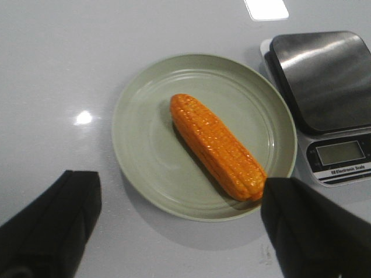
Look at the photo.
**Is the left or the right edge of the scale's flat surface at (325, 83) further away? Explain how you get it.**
Normal (right, down, forward): [0.15, -0.40, -0.90]
Result: right

